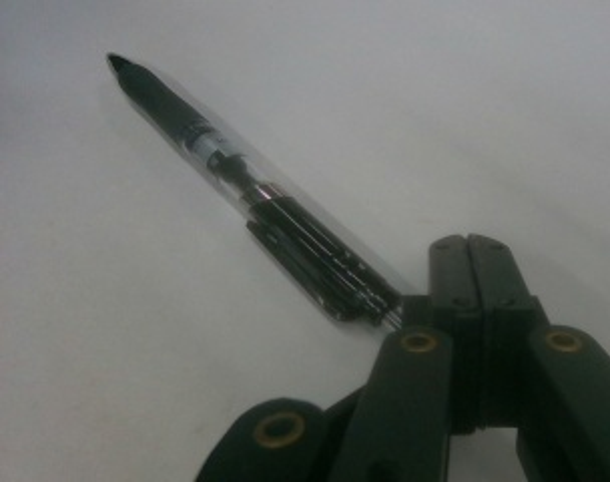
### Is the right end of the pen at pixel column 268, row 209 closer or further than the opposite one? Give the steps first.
Ends: right column 392, row 332; left column 111, row 53
Axis, left to right (right, down, forward): (0.60, 0.62, -0.50)
Result: closer

